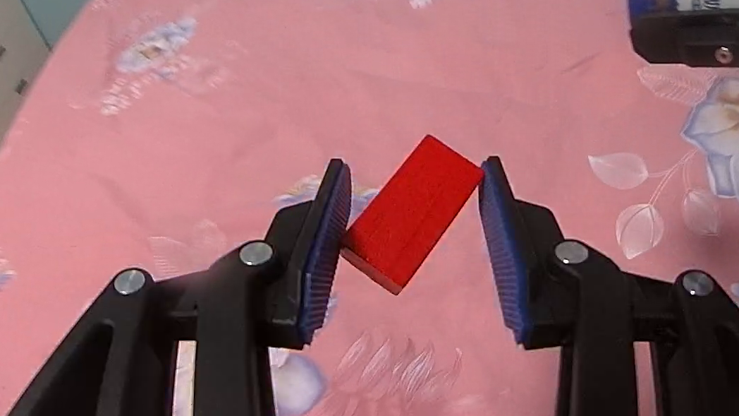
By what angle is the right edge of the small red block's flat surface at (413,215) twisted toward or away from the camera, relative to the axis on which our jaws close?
6° away
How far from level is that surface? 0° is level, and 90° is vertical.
23°
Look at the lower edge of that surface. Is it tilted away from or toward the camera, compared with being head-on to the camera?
toward
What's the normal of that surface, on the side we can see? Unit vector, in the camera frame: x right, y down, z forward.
x=0.02, y=-0.29, z=-0.96
